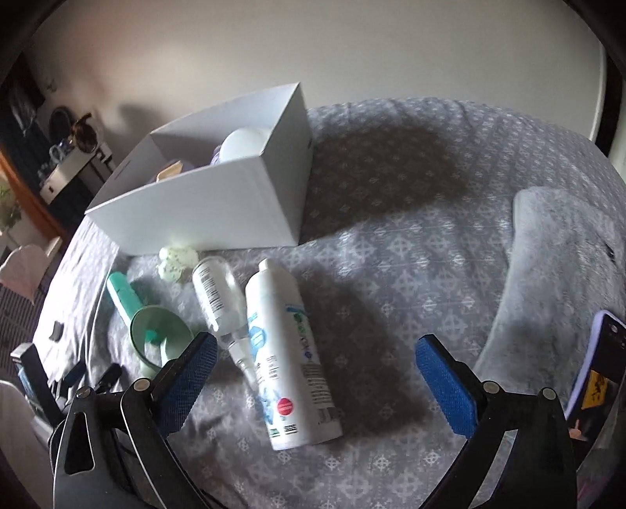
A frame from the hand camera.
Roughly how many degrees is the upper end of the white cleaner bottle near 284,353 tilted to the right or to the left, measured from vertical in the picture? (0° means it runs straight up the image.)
14° to the left
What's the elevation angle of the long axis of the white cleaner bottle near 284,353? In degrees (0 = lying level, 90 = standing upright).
3°
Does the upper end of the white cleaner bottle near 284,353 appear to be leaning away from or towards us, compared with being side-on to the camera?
away from us
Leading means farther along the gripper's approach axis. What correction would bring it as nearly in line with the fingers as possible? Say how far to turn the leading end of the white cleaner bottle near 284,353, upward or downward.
turn it 35° downward
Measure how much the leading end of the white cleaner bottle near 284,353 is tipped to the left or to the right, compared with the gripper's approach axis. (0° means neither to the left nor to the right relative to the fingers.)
19° to the left
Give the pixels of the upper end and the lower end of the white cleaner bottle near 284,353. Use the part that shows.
264,259 and 309,445
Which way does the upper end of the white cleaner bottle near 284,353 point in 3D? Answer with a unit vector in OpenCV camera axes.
[-0.27, -0.71, 0.65]
